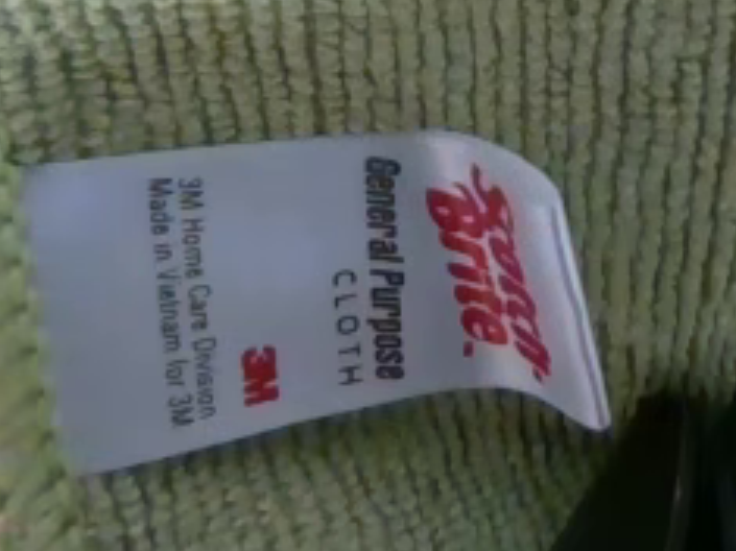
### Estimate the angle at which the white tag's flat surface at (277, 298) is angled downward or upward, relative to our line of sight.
13 deg downward

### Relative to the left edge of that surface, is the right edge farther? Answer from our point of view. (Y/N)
N

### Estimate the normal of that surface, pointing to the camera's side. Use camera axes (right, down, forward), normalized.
(-0.17, 0.21, -0.96)

